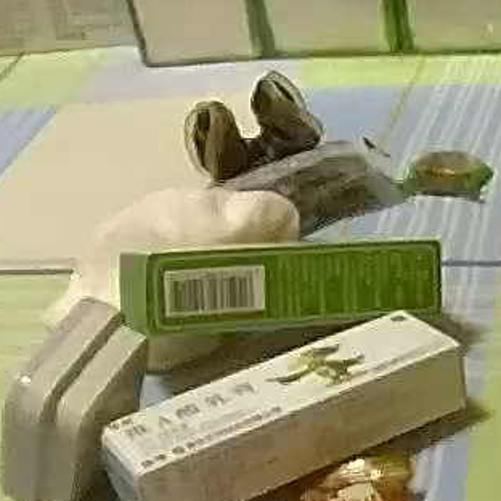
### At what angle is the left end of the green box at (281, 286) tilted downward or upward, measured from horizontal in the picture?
down by 5 degrees

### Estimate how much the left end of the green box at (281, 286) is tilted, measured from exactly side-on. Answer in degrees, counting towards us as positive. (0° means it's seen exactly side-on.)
17

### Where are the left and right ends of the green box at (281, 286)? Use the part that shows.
(120, 300) and (442, 274)

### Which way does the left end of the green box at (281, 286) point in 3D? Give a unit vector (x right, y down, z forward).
[-0.96, 0.07, -0.27]

